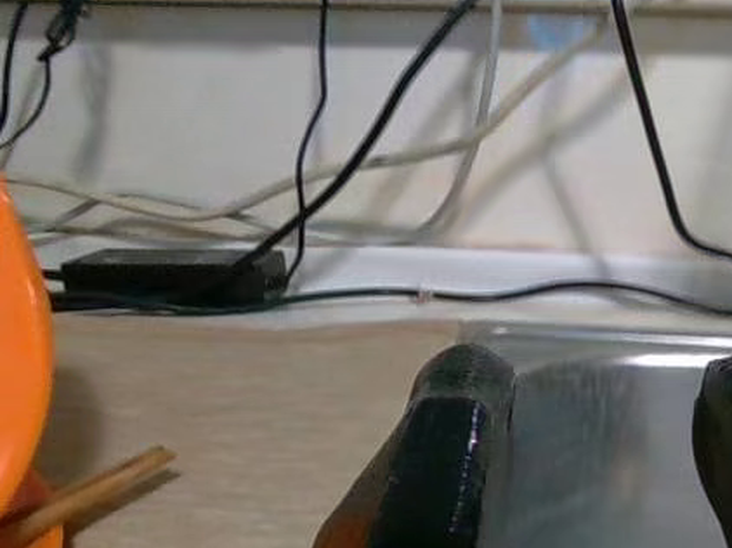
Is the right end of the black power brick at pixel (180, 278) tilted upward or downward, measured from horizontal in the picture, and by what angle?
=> down by 5°
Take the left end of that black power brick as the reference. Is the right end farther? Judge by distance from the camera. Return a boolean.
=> false
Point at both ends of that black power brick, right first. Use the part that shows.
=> (285, 288) and (61, 267)
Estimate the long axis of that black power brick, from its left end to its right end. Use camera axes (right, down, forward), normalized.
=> x=0.96, y=0.09, z=-0.26
